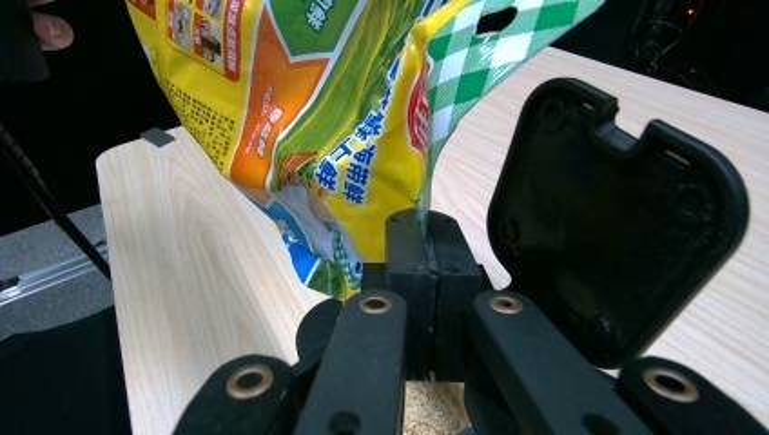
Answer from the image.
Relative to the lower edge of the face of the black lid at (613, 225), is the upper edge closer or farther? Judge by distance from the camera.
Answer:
Closer
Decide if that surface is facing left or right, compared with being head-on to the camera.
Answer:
Left
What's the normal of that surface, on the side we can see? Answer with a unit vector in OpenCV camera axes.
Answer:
x=-0.94, y=0.16, z=-0.31
